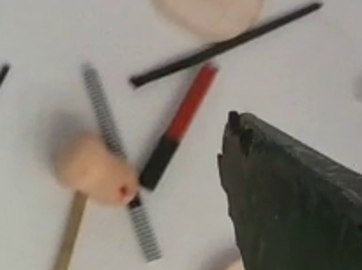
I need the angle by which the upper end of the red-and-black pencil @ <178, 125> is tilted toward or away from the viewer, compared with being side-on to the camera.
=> 24° away
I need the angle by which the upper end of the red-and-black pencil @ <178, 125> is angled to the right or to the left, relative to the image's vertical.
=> 29° right
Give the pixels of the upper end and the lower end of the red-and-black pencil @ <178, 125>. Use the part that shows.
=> <211, 64> and <144, 187>
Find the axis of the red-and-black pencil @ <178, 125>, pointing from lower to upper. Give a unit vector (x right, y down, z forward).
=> x=0.43, y=-0.81, z=0.40
